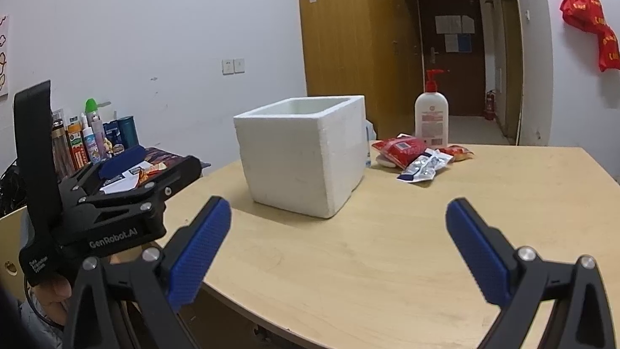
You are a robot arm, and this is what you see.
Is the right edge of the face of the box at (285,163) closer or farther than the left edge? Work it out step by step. Normal (right, down, forward): (-0.51, 0.41, -0.75)
Result: closer
